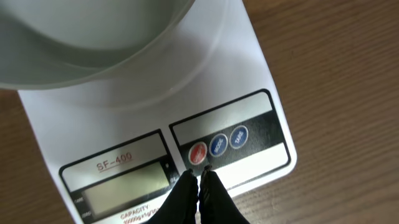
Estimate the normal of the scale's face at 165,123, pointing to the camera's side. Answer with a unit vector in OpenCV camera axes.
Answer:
[0.08, 0.06, -0.99]
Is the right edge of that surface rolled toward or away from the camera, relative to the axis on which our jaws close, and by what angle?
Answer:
5° away from the camera
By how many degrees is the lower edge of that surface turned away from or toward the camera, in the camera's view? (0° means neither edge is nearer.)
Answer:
7° away from the camera
